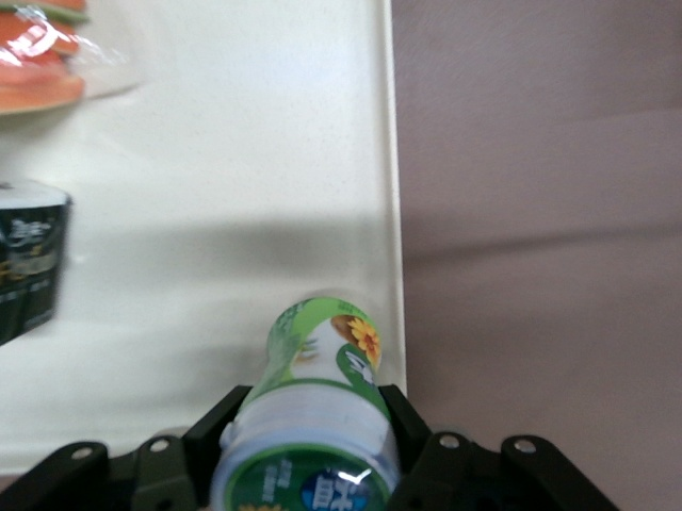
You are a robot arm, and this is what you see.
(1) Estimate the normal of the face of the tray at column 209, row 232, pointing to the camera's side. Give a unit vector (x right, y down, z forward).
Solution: [-0.02, 0.23, -0.97]
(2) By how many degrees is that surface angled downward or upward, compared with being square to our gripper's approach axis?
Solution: 6° down
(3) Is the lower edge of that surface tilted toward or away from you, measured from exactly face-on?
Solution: Away
